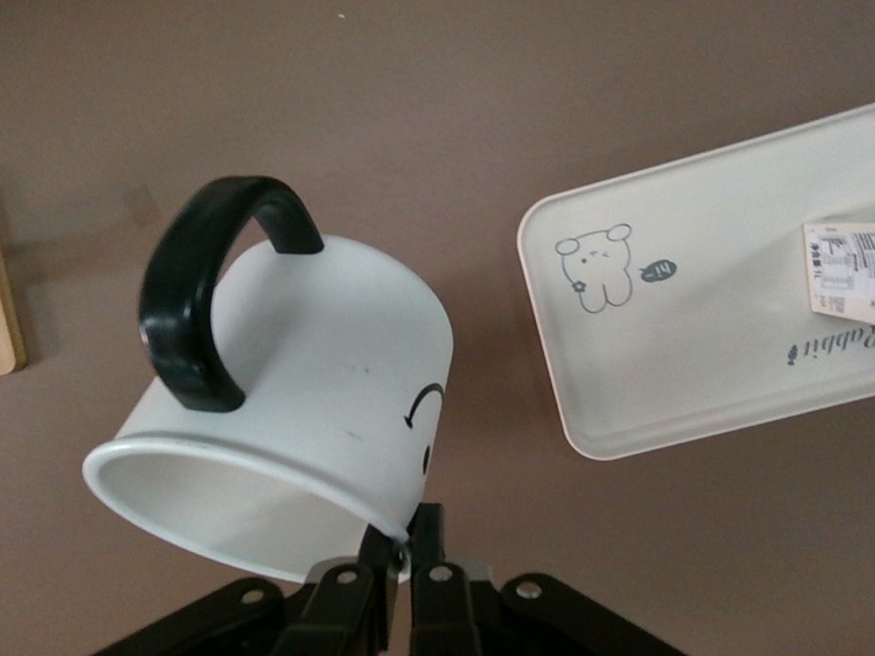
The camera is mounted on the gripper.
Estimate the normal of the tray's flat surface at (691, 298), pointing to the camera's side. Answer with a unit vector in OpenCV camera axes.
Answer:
(-0.04, 0.17, -0.98)
